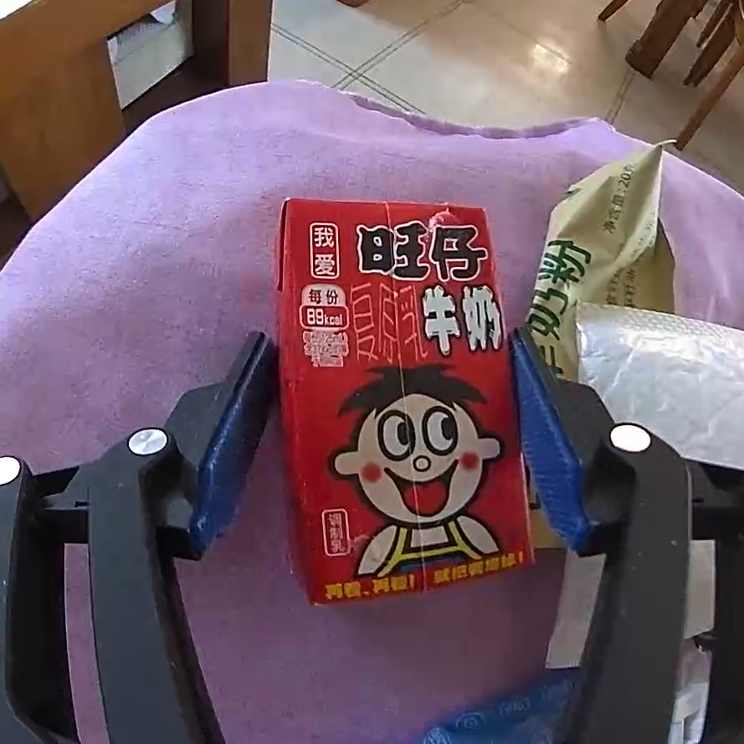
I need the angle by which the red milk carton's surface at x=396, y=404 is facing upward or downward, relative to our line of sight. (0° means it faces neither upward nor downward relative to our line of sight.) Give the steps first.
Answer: Normal (right, down, forward): (0.17, -0.15, -0.97)
Result: 5° up.
